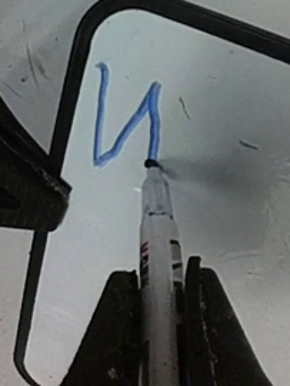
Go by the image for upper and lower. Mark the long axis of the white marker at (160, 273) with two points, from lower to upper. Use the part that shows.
(164, 385) and (155, 160)
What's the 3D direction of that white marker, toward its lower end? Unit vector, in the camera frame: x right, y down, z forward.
x=-0.01, y=0.42, z=-0.91
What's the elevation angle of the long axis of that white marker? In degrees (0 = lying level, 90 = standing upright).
44 deg.
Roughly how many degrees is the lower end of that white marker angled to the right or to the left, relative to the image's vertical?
To the right by 2 deg.
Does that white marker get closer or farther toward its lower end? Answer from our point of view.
Closer.
